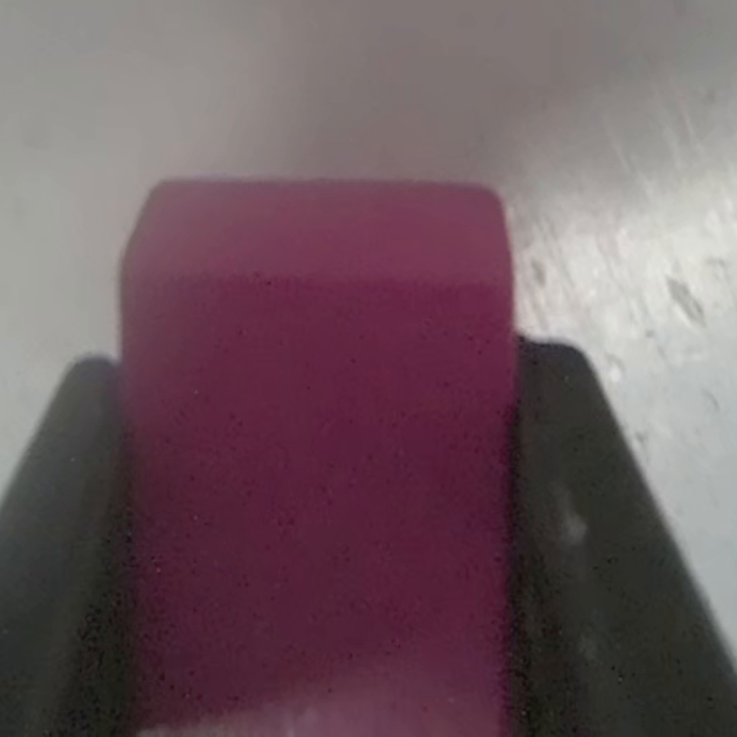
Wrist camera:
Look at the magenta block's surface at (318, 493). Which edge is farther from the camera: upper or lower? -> lower
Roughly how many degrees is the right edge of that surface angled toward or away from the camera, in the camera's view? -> 1° away
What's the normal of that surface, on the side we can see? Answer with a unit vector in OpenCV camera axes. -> x=0.05, y=0.46, z=-0.89
